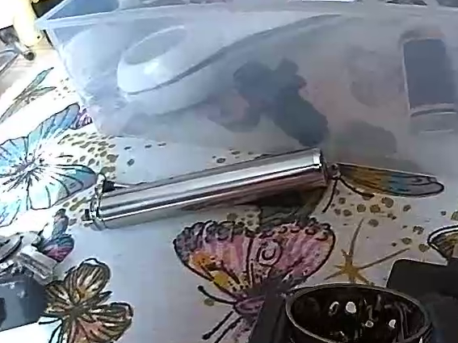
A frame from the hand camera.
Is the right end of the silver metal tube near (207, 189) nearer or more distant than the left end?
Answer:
nearer
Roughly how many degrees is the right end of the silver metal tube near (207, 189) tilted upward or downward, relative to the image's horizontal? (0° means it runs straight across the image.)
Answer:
up by 12 deg
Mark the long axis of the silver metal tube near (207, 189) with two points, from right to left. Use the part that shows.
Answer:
(327, 163) and (88, 216)
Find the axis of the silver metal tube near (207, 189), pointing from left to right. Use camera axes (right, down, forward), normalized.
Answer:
x=0.93, y=-0.21, z=-0.29
